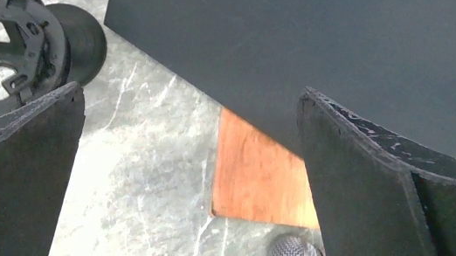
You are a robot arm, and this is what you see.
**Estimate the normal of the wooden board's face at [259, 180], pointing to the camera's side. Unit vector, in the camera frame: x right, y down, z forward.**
[0.20, -0.09, -0.98]

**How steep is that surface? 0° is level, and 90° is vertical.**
0 deg.

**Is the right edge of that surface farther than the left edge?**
Yes.

